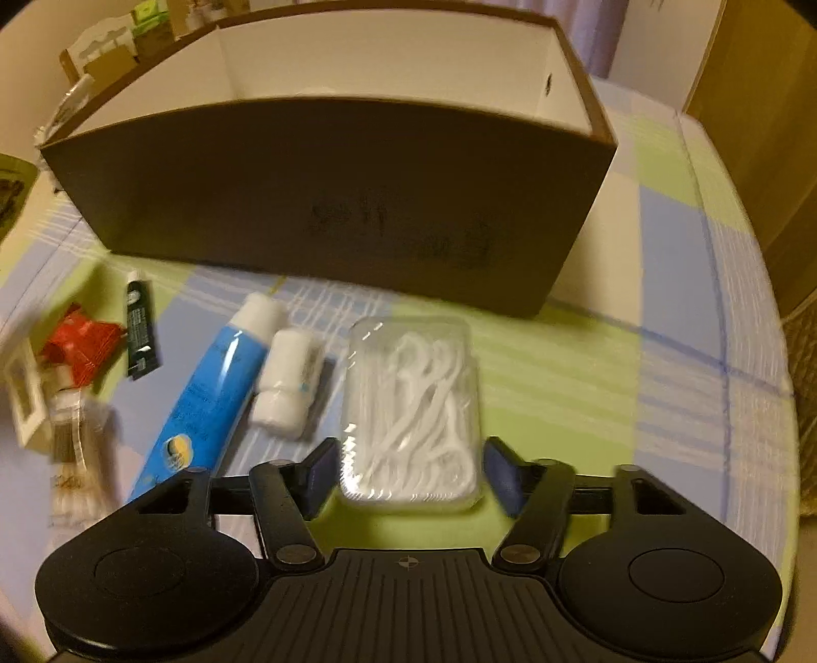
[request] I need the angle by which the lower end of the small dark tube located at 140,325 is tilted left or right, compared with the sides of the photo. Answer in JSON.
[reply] {"direction": "right", "degrees": 4}
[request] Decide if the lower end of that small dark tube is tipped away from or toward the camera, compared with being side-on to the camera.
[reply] toward
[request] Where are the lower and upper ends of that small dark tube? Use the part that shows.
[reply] 145,379 and 138,271
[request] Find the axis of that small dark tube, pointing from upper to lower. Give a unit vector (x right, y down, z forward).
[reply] [0.40, 0.83, -0.38]
